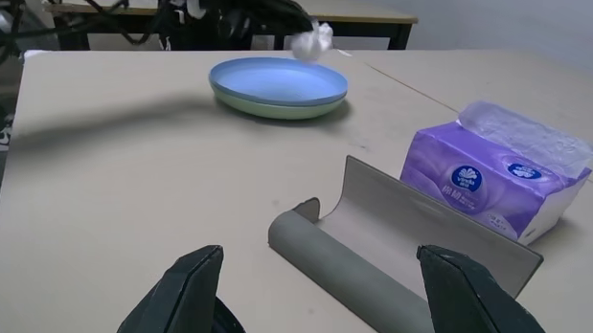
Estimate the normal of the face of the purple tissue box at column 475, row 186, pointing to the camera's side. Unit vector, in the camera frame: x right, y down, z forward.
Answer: [-0.77, 0.12, -0.62]
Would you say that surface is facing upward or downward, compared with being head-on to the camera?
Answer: down
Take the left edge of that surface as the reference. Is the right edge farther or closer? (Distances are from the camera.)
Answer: closer
